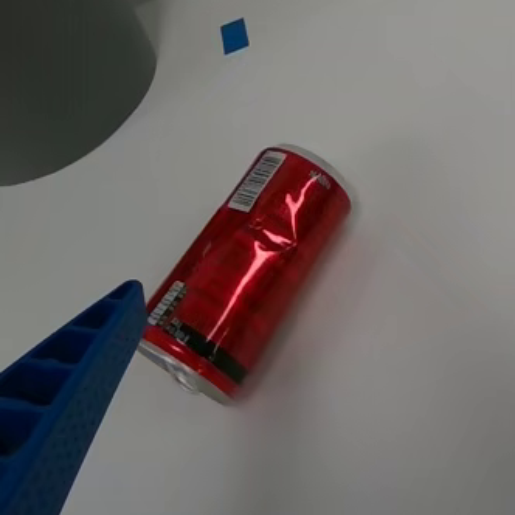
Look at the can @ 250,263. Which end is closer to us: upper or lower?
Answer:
the lower end
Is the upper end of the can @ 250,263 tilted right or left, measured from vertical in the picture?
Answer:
right
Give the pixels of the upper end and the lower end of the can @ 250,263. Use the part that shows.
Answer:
324,161 and 168,376
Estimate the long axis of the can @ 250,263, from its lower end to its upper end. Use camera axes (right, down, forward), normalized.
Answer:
(0.56, -0.79, 0.25)
